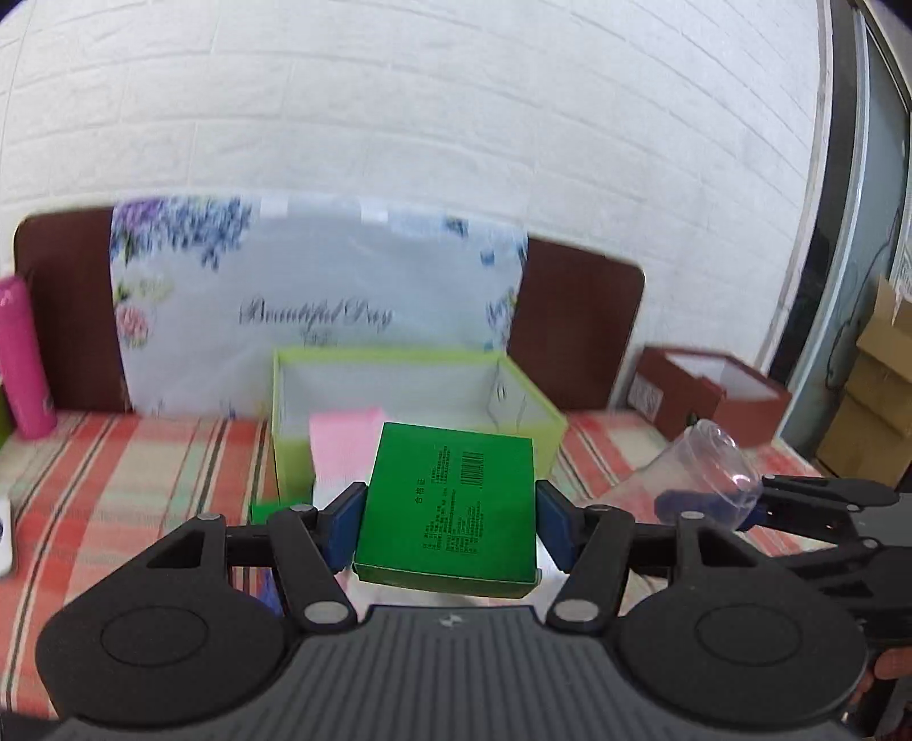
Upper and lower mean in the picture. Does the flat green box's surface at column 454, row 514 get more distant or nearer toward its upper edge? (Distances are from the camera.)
More distant
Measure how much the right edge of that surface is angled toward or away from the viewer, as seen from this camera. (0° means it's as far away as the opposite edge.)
Away by 4 deg
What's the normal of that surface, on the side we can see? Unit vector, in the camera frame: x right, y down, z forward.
(0.07, -0.68, -0.73)
